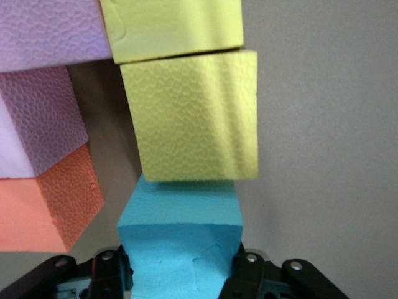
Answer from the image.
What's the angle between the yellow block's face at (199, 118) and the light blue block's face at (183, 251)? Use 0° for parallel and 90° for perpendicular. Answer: 10°
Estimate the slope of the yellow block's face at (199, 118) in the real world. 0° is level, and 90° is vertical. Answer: 1°
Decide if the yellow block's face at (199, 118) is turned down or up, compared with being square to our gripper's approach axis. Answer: Down
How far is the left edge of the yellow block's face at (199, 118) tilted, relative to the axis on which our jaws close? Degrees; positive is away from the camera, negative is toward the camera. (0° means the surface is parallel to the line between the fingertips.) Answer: 8
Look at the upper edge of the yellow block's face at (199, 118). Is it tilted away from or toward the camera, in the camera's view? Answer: Toward the camera
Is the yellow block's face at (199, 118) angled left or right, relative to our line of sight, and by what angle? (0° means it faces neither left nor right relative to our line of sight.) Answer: 8° left
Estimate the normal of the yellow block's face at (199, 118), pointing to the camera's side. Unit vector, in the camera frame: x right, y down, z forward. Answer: (-0.13, 0.41, -0.90)
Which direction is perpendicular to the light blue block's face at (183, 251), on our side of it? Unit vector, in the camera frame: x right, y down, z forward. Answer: (0.05, 0.40, -0.91)
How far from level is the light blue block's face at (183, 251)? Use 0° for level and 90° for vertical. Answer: 10°
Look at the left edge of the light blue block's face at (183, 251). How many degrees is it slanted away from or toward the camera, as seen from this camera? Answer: 0°
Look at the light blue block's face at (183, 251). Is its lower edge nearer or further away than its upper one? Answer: Further away
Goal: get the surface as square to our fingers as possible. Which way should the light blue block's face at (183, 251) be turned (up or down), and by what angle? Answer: Turn it 20° up
